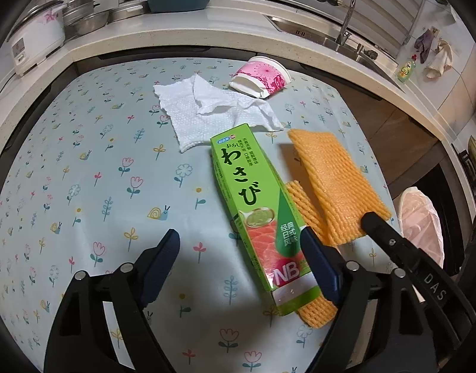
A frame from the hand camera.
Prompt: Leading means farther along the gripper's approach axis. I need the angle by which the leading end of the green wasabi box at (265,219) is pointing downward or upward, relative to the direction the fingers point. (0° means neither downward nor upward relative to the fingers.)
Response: Upward by 45 degrees

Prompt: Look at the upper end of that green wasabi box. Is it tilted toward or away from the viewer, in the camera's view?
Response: Away from the viewer

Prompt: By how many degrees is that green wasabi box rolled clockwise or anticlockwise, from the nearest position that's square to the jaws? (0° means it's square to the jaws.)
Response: Anticlockwise by 24 degrees

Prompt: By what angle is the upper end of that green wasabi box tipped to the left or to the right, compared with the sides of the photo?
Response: To the left by 21 degrees

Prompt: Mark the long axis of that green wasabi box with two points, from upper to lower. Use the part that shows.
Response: (229,129) and (299,309)

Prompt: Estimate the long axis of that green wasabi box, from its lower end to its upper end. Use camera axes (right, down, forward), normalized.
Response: x=-0.31, y=-0.85, z=0.43

